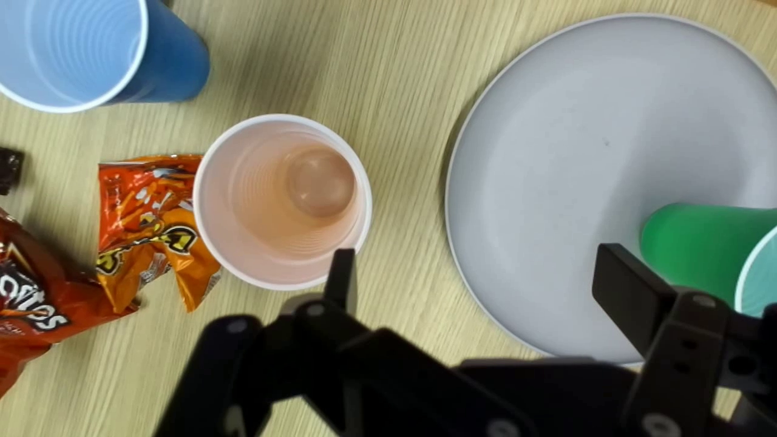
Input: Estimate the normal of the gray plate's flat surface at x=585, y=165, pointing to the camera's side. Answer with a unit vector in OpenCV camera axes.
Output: (-0.02, 0.17, -0.99)
